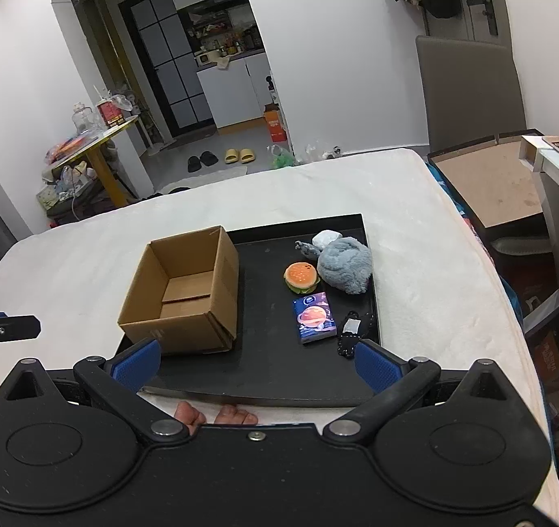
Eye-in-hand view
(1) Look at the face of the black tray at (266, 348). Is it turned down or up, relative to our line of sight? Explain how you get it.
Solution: Normal (right, down, forward): (-0.23, -0.70, -0.67)
Result: up
